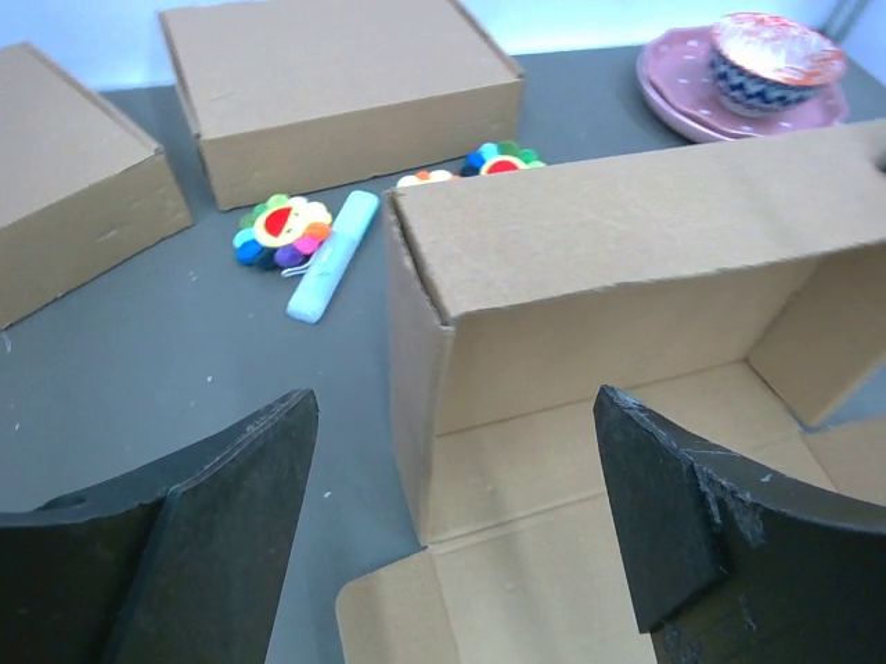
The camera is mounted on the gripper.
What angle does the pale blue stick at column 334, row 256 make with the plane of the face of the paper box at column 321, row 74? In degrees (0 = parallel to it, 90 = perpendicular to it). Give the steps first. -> Ends: upper column 368, row 190; lower column 300, row 321
Axis, lower to upper (right, down, forward): x=0.28, y=-0.81, z=0.52
Other normal: x=0.08, y=-0.56, z=-0.83
Result: 3 degrees.
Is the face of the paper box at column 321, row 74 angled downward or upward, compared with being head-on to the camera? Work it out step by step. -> Normal (right, down, forward): x=0.08, y=-0.56, z=-0.83
Result: Up.
